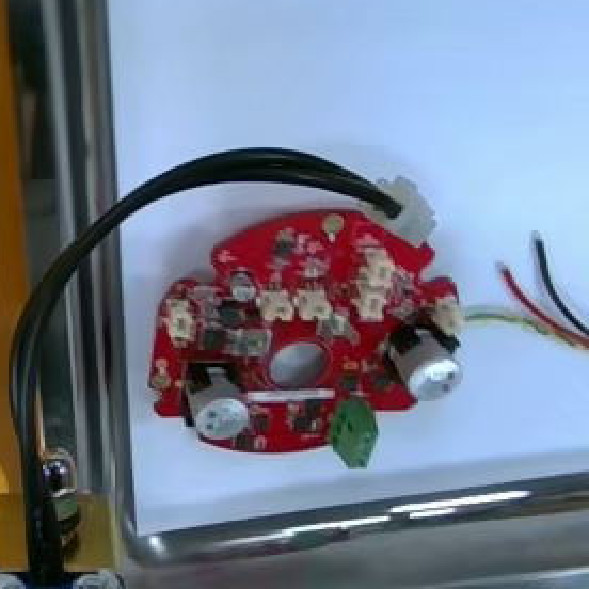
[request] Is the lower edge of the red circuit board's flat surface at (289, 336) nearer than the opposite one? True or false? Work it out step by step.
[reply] Normal (right, down, forward): [0.31, 0.57, -0.76]
Result: false
